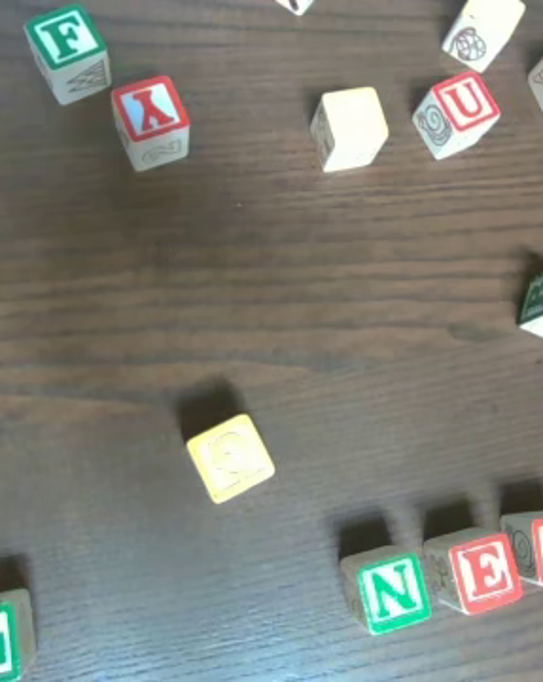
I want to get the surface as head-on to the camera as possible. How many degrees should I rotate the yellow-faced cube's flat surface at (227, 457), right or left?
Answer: Turn it left by 5 deg
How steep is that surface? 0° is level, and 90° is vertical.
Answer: 0 deg
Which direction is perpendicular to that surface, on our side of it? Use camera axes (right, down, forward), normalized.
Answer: (0.16, -0.20, -0.97)
